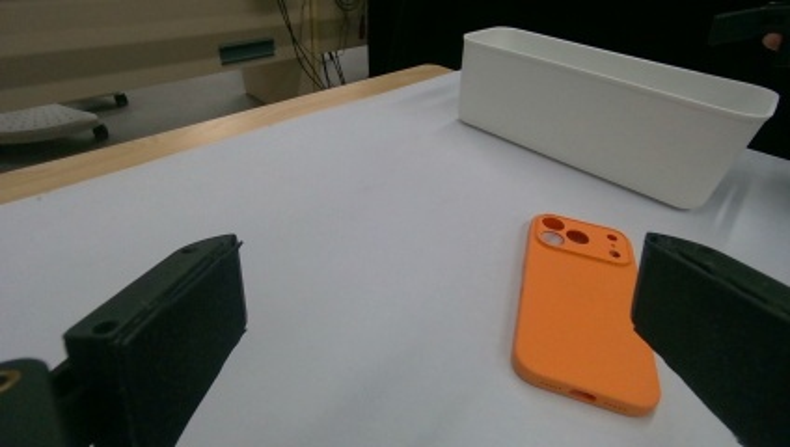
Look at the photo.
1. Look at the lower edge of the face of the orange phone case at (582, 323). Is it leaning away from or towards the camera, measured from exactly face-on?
towards the camera
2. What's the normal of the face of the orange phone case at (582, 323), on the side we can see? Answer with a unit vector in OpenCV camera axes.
[0.06, -0.78, -0.62]
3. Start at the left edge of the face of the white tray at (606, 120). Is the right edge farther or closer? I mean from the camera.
closer
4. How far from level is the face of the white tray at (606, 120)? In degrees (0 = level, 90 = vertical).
86 degrees
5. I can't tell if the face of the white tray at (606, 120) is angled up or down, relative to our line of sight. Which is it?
down
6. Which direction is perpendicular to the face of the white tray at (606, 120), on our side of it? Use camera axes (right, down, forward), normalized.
[-0.67, 0.47, -0.57]
